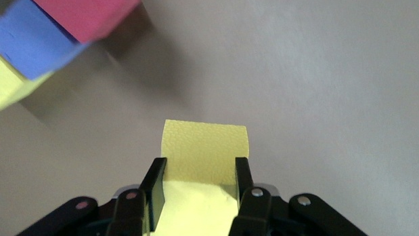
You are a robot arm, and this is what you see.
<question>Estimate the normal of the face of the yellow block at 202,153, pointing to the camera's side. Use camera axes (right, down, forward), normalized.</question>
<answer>x=0.09, y=-0.75, z=-0.66</answer>
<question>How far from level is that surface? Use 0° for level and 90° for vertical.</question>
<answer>74°.</answer>
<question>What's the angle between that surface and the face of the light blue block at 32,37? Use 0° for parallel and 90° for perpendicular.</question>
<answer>74°.</answer>
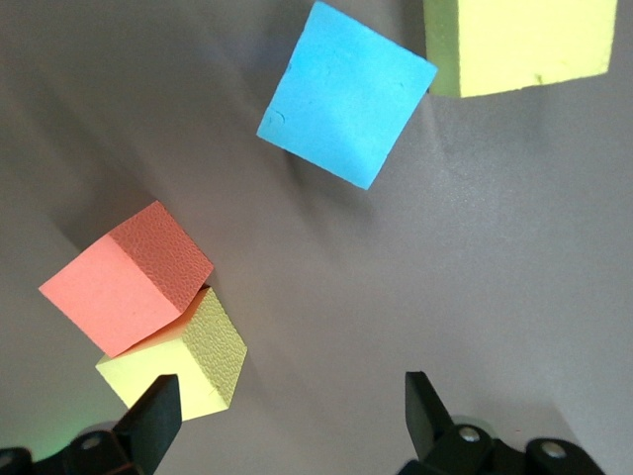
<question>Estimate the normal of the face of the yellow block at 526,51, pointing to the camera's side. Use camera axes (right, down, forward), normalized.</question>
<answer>x=-0.06, y=0.42, z=-0.91</answer>
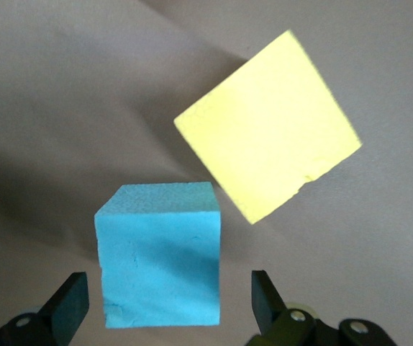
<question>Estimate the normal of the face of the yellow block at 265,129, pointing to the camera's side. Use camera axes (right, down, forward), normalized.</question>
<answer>x=0.08, y=0.23, z=-0.97</answer>
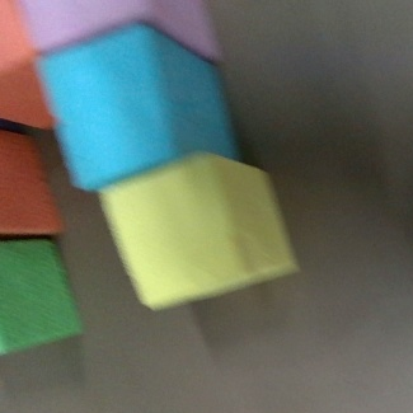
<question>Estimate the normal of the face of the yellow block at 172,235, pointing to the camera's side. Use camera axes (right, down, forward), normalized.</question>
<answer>x=-0.48, y=-0.06, z=-0.87</answer>
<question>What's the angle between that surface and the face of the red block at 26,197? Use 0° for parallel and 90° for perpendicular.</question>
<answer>90°.</answer>
